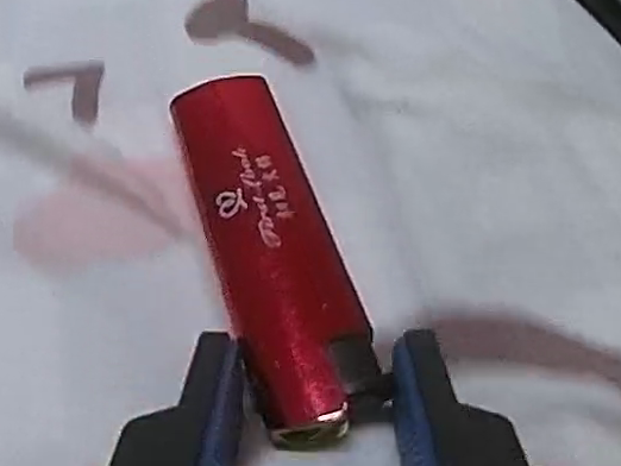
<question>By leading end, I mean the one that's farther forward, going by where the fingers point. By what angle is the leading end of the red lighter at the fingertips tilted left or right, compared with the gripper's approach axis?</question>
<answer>21° left.</answer>
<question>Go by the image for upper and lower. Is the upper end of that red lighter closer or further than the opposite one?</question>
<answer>Further.</answer>
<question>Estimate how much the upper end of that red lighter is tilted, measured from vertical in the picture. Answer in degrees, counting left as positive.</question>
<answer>19</answer>
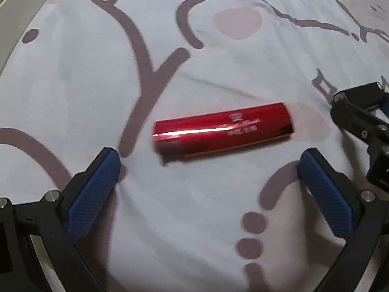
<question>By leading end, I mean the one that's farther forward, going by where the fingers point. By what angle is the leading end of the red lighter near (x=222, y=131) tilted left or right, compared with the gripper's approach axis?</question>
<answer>75° right.</answer>
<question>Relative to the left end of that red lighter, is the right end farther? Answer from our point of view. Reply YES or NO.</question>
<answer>YES</answer>
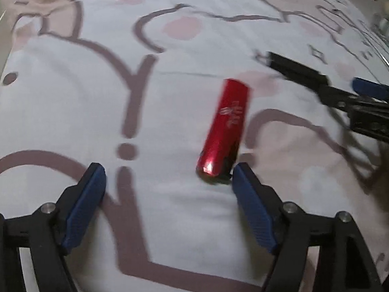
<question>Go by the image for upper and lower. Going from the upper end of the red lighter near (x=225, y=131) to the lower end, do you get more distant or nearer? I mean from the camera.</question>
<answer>Nearer.</answer>
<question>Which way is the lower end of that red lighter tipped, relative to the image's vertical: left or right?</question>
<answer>Left.</answer>
